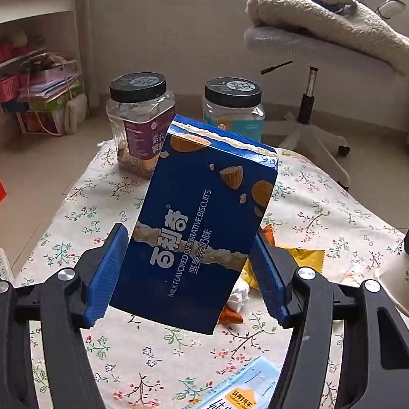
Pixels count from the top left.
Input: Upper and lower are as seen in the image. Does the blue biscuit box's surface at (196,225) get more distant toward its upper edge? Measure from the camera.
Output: no
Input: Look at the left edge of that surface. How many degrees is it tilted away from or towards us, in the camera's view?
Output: towards us by 3°
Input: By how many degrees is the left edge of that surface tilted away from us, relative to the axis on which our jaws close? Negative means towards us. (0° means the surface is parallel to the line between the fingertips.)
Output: 0
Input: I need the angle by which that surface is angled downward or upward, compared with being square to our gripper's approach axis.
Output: upward by 19°
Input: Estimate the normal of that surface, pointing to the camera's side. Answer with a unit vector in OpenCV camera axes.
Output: x=0.08, y=0.09, z=-0.99
